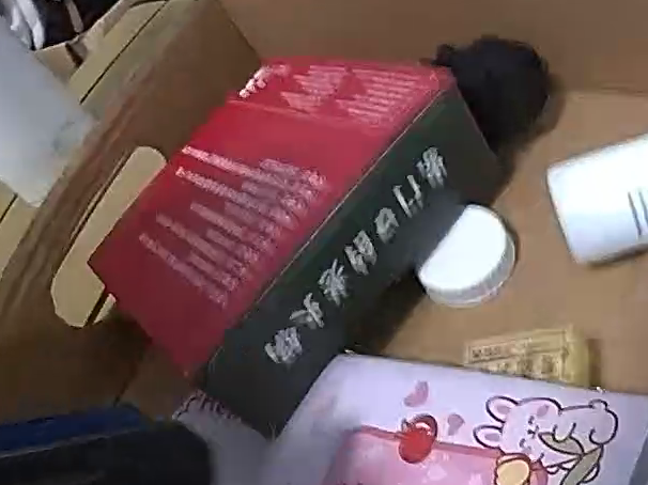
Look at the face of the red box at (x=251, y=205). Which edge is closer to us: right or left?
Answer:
right
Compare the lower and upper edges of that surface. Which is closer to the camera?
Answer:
lower
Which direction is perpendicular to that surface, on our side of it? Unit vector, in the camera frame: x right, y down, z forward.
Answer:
(-0.51, -0.58, -0.64)
